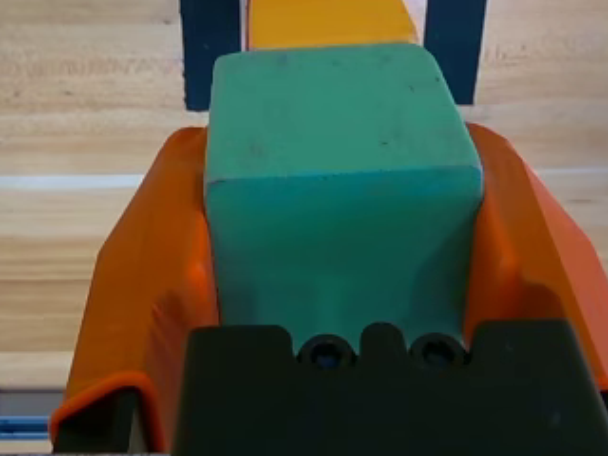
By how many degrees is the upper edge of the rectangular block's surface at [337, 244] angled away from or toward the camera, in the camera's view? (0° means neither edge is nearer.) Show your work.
Normal (right, down, forward): (0.04, 0.62, -0.78)
Result: toward by 40°
